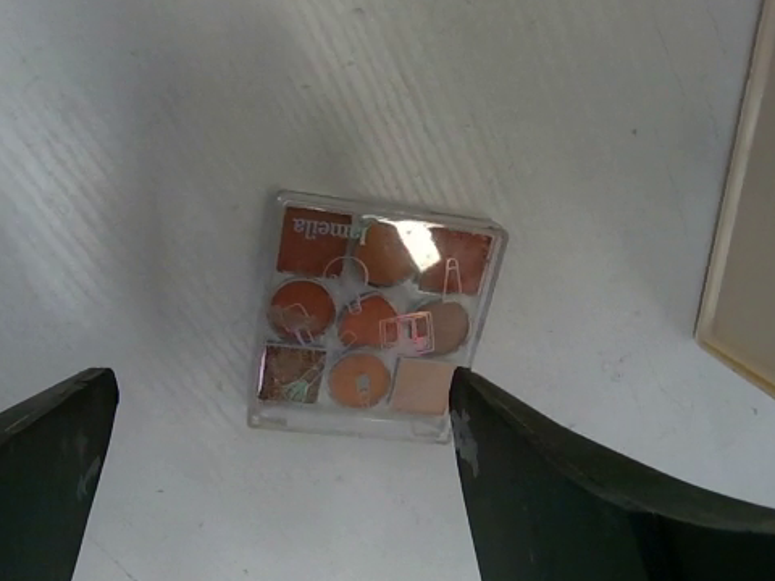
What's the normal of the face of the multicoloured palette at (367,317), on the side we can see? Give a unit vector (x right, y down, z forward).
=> [0.18, 0.32, -0.93]
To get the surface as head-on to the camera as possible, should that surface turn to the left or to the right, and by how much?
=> turn it to the left by 9°
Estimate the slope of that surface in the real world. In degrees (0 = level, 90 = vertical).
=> 3°
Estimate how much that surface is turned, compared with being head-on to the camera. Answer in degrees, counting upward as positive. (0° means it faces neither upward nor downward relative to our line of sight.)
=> -21
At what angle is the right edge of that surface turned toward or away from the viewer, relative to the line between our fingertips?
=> away from the viewer by 4°
